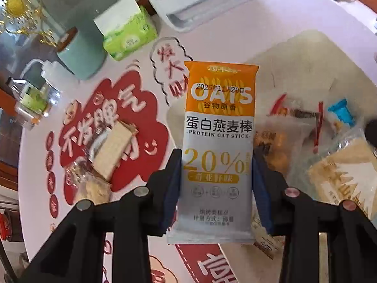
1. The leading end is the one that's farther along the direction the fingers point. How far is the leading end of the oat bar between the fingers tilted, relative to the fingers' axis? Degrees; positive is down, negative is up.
-55
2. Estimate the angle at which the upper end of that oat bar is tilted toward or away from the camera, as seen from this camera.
6° away from the camera
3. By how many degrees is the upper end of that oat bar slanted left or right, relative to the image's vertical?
4° right
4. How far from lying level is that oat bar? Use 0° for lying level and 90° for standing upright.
7°
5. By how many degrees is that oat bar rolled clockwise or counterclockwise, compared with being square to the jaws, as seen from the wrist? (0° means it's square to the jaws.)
5° clockwise
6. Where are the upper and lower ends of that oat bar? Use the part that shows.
<223, 62> and <209, 249>
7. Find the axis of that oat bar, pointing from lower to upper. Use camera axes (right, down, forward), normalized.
(0.11, -0.98, 0.14)
